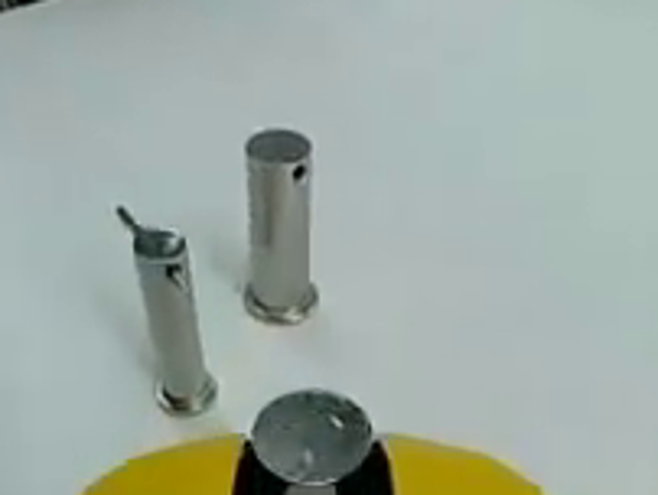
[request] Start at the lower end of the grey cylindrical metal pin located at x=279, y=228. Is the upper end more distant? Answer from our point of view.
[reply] No
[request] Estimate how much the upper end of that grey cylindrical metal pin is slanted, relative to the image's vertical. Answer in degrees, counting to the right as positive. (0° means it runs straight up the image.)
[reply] 1
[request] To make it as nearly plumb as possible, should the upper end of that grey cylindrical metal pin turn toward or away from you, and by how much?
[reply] 0°
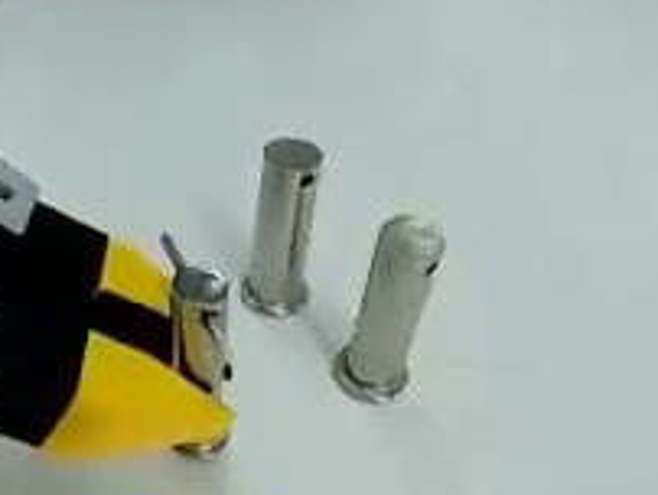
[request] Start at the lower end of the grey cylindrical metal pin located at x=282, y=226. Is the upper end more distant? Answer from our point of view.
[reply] No
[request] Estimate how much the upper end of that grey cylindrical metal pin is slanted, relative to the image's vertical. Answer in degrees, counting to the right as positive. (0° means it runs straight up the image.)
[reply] 7
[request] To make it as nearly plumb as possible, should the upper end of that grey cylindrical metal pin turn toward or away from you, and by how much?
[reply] Turn it 1° toward me
